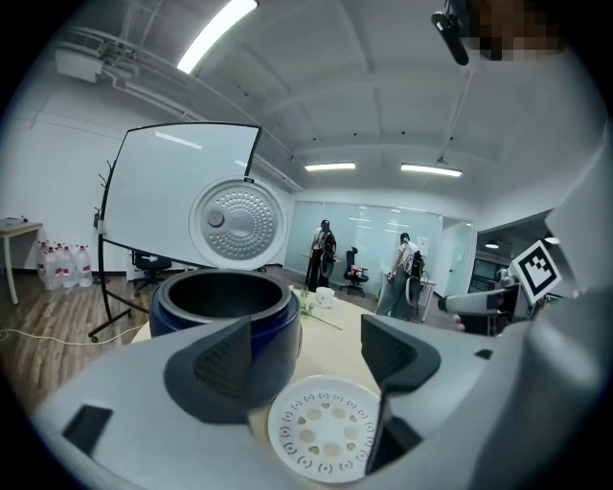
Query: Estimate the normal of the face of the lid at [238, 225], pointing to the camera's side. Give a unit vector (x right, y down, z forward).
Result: x=0.44, y=0.03, z=-0.90
